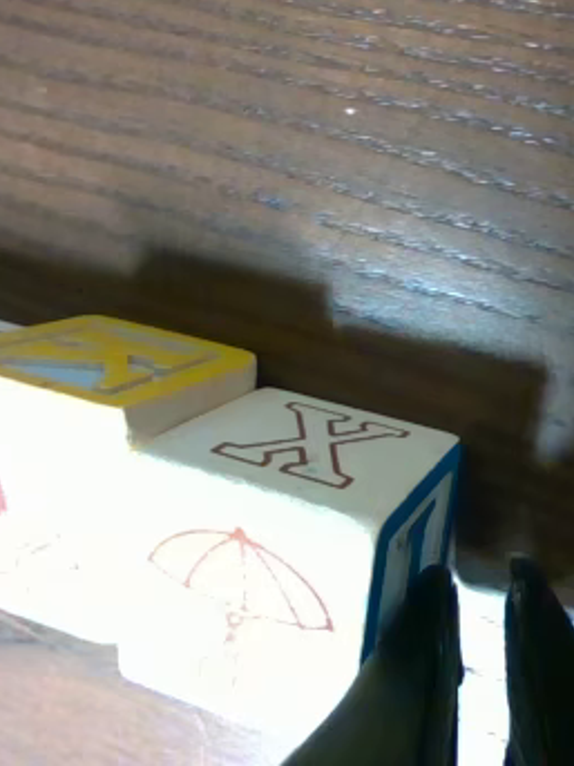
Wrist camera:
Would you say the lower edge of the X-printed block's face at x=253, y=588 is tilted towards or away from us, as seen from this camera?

away

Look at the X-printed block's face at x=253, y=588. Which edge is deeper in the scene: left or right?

left

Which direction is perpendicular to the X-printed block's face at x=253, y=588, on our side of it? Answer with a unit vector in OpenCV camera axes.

x=-0.50, y=0.19, z=-0.84

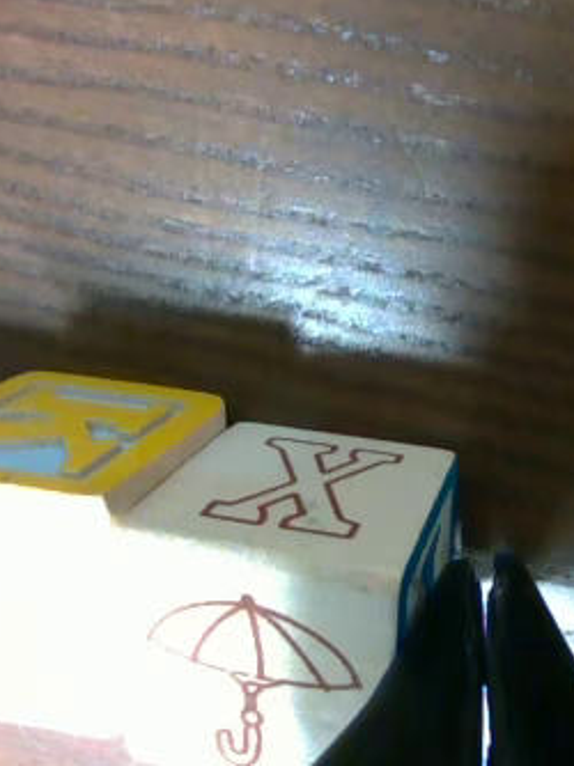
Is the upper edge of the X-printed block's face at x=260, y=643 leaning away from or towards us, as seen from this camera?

towards

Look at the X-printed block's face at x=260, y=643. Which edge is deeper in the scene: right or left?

left

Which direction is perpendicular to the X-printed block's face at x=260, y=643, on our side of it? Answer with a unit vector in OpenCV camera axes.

x=-0.38, y=0.32, z=-0.87

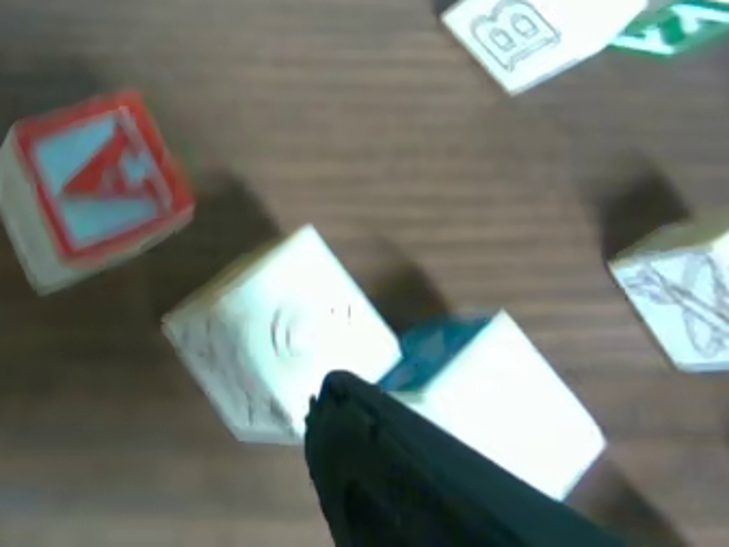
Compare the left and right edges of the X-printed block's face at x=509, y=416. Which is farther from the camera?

right

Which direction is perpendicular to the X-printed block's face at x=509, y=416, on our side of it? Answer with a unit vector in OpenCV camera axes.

x=0.54, y=-0.19, z=-0.82

